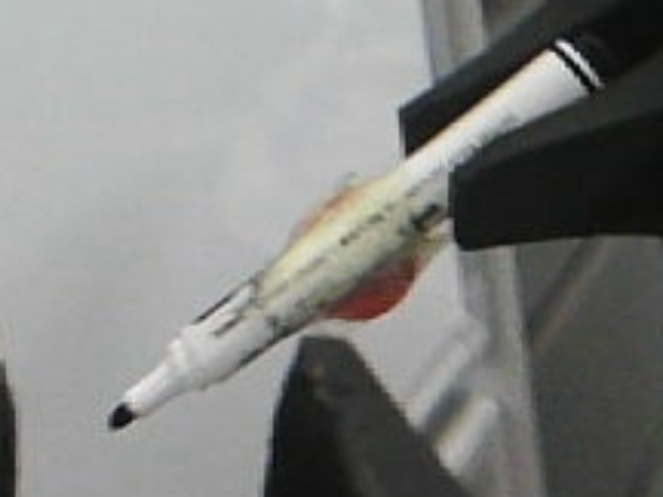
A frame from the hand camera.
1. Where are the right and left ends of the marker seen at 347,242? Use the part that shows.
581,54 and 114,431
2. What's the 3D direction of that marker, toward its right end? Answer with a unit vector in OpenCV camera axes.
[0.77, -0.62, -0.16]
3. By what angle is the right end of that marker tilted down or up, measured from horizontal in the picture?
39° up
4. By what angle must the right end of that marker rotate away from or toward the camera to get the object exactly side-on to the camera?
turn it 9° away from the camera
